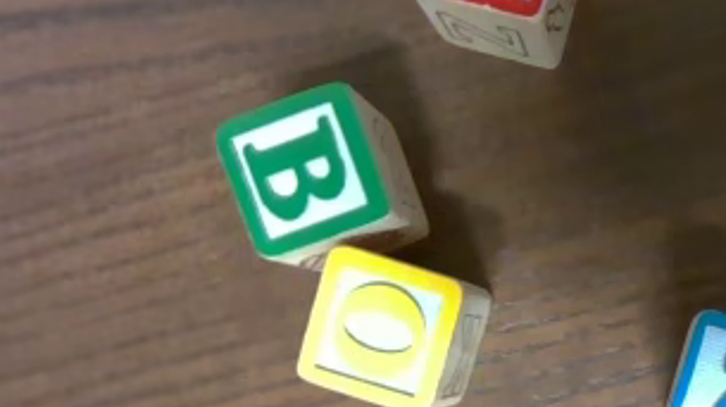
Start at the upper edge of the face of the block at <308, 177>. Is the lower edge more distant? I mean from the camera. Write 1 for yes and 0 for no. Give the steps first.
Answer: Normal (right, down, forward): [-0.34, -0.17, -0.92]
Result: 0
